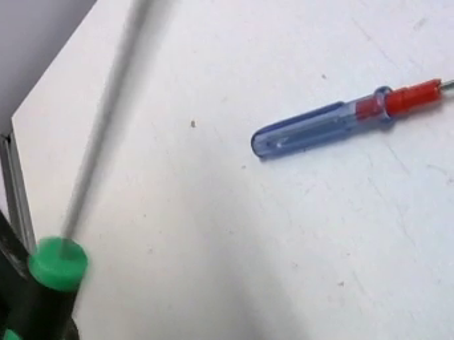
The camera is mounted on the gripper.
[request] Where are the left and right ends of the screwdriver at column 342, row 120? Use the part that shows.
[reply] column 251, row 148 and column 453, row 86
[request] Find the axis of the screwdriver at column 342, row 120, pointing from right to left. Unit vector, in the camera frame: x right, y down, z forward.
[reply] x=-0.81, y=0.20, z=0.55
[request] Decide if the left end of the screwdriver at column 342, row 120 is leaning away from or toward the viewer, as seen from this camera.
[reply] Away from the viewer
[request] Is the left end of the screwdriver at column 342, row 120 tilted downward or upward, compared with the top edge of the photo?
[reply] Downward
